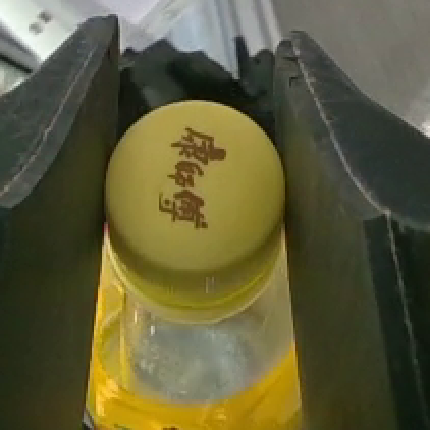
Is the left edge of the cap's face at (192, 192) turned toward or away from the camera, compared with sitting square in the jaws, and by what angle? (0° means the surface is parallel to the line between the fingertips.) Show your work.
Normal (right, down, forward): x=0.00, y=-0.41, z=-0.91
Line between the fingertips: x=1.00, y=0.01, z=0.01
Result: 1° away
